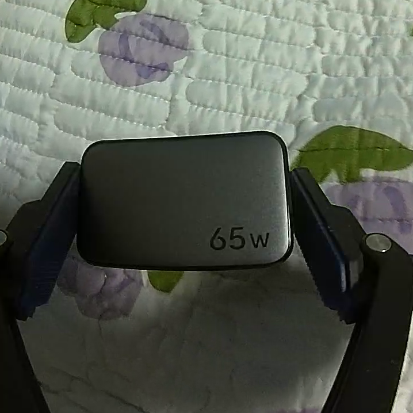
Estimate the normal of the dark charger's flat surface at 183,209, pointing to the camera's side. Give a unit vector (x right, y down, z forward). (-0.16, -0.06, -0.99)
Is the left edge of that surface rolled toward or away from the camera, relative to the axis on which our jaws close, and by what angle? Away by 12°.
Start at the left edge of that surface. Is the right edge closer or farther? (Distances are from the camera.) Closer.
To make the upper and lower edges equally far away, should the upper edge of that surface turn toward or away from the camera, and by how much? Turn it toward the camera by 3°.
